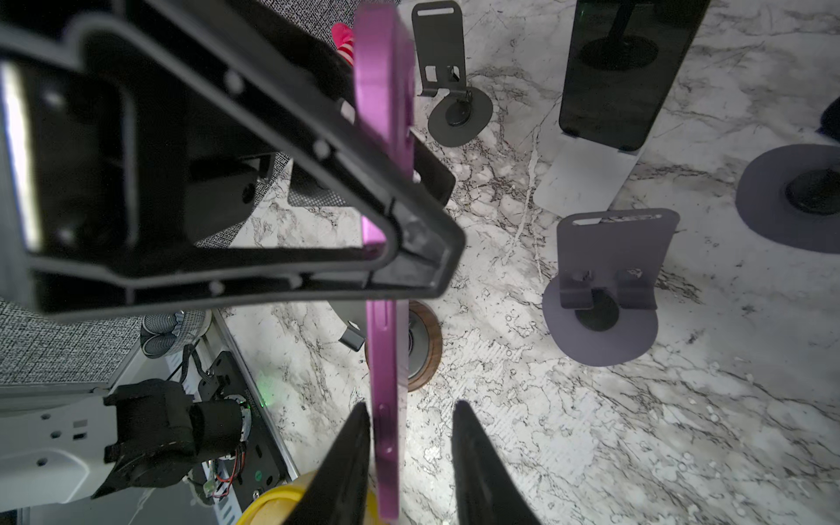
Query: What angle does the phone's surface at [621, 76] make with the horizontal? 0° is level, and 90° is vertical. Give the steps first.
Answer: Normal (right, down, forward): [-0.63, 0.75, -0.20]
Up: [-0.39, -0.27, -0.88]
Result: 78 degrees
